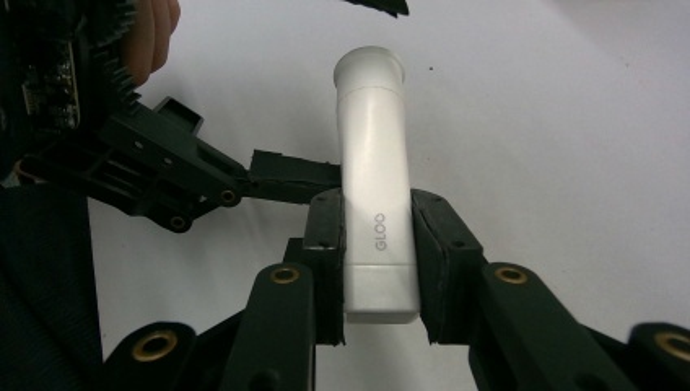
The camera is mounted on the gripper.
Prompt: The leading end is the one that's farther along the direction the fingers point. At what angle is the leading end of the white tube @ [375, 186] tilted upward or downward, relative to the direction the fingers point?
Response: 51 degrees upward

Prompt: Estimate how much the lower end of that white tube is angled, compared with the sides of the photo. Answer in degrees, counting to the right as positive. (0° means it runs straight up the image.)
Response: 3

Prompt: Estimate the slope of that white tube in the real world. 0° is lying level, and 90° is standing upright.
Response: 7 degrees

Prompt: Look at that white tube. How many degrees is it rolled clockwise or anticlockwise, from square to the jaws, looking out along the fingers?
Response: 2 degrees anticlockwise

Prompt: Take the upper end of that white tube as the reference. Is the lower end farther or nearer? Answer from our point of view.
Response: nearer

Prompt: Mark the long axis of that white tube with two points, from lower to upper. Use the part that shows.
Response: [383, 322] and [366, 47]

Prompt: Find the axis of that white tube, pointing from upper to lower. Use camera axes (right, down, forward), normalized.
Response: x=0.03, y=0.93, z=-0.36

